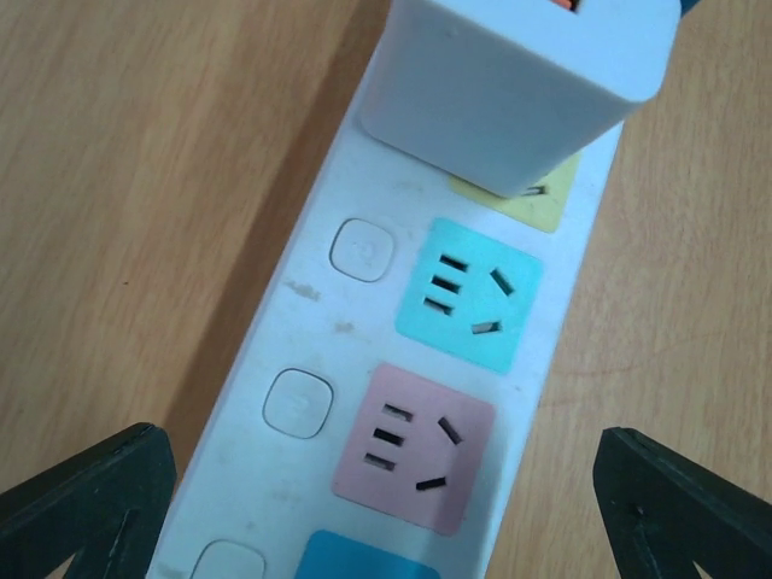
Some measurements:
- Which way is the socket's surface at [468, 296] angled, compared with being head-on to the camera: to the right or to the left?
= Right
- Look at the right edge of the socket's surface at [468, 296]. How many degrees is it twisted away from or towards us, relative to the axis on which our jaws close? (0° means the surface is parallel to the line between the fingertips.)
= Away by 10 deg
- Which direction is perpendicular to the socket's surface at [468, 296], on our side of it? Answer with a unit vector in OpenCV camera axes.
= (0.17, -0.13, -0.98)
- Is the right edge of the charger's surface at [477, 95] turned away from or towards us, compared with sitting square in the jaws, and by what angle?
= Towards by 21 deg
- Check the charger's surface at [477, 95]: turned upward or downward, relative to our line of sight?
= Down
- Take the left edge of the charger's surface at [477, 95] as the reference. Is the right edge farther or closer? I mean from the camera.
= Closer
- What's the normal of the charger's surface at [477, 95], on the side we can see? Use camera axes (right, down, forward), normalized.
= (-0.37, 0.91, -0.21)
